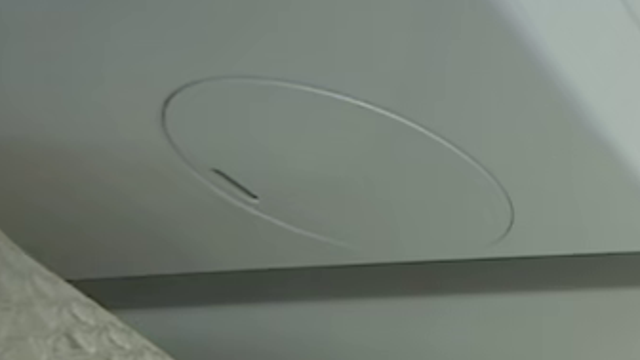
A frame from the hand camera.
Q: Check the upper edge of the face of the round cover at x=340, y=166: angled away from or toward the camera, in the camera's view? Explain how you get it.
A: Normal (right, down, forward): [-0.33, 0.81, -0.49]
Result: toward
